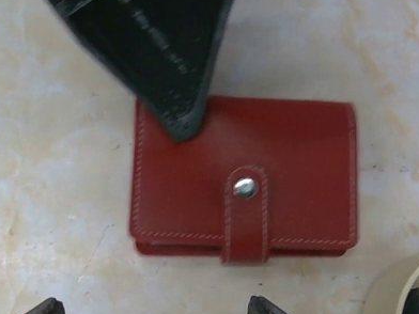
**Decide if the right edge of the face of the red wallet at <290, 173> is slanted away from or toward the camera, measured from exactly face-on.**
away from the camera

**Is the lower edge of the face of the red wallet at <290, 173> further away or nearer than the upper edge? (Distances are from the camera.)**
nearer

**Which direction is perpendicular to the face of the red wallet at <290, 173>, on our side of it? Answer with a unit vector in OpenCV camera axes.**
x=0.08, y=-0.31, z=-0.95

